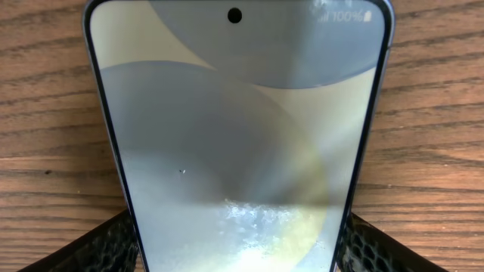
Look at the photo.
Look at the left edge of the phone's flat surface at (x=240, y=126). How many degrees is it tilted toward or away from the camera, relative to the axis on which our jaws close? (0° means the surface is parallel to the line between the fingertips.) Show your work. Normal (right, down, forward): (-0.01, 0.39, -0.92)
Line between the fingertips: (1.00, 0.01, 0.00)
Result: 0°
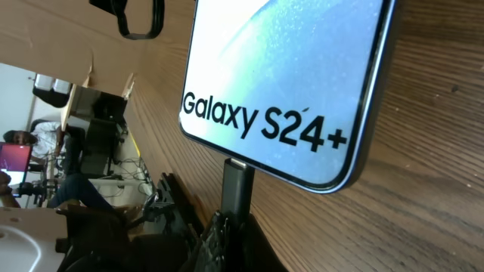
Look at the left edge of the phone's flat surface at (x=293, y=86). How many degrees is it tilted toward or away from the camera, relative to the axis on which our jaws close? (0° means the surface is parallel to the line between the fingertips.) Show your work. Normal (right, down, forward): (-0.69, -0.02, -0.72)
Line between the fingertips: (1.00, 0.01, 0.00)
Result: away by 44°
